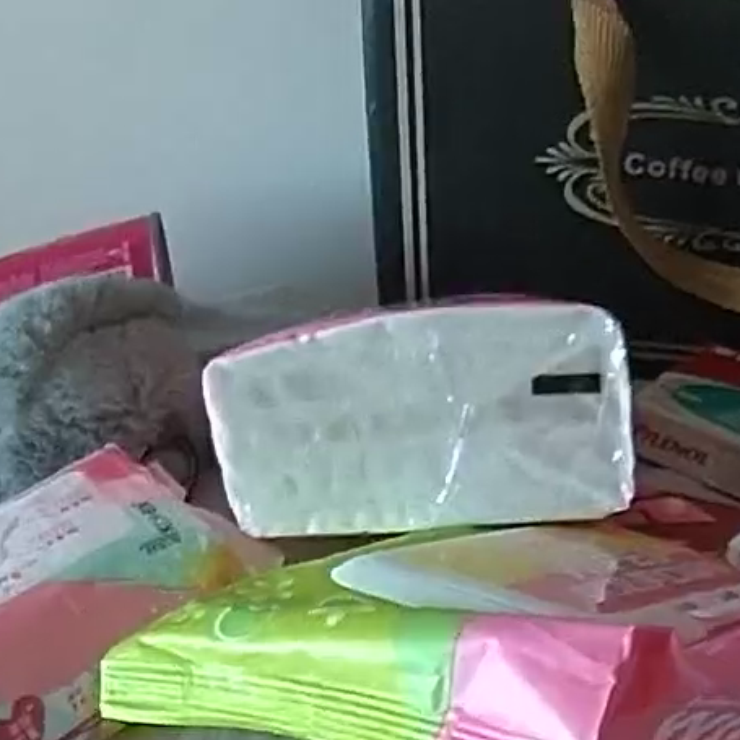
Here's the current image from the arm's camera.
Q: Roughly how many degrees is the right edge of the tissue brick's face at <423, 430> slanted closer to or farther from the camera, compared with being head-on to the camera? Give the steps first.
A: Normal (right, down, forward): (-0.07, 0.09, -0.99)
Result: closer by 1 degree
